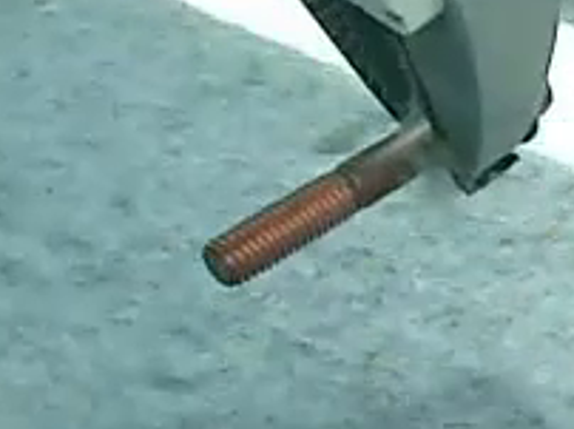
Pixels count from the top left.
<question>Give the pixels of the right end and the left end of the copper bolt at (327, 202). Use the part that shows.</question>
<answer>(436, 134) and (212, 274)</answer>
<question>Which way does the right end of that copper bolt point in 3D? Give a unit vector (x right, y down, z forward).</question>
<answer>x=0.78, y=-0.54, z=0.31</answer>
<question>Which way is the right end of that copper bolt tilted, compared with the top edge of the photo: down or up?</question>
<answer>up</answer>
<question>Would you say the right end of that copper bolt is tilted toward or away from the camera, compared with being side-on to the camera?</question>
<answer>away from the camera</answer>
